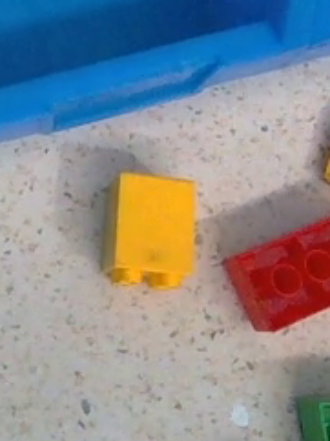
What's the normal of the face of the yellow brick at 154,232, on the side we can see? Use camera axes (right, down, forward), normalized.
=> (0.24, -0.13, -0.96)
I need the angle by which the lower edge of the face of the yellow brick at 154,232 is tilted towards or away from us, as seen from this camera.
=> 7 degrees towards us.
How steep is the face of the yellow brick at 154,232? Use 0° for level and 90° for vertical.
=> 0 degrees.
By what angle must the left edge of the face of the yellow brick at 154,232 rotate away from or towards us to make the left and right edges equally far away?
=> Turn it 13 degrees away from us.
